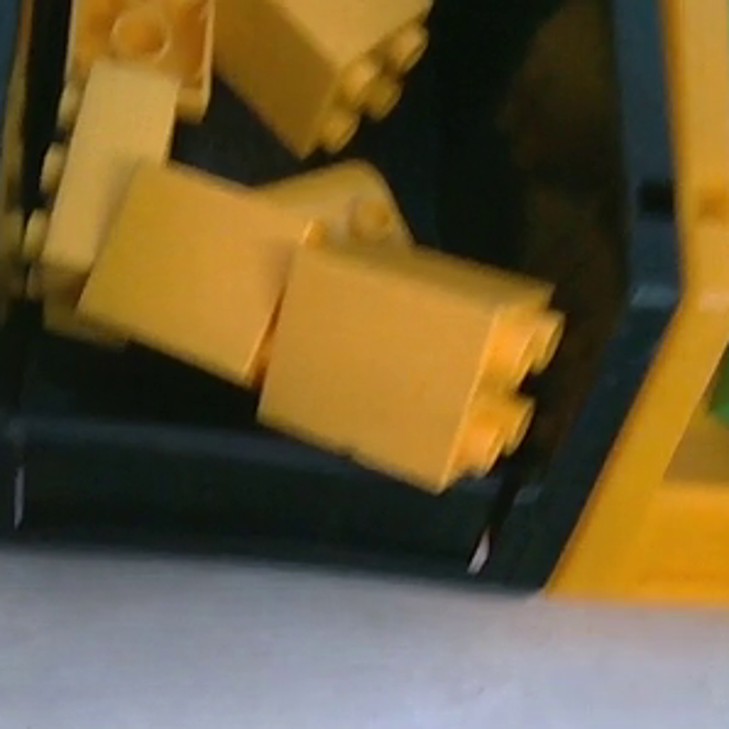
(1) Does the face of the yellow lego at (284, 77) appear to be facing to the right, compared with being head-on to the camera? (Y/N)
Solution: N
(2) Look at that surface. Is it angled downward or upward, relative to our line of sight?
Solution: down
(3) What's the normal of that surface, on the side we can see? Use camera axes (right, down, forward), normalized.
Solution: x=-0.59, y=0.56, z=-0.59
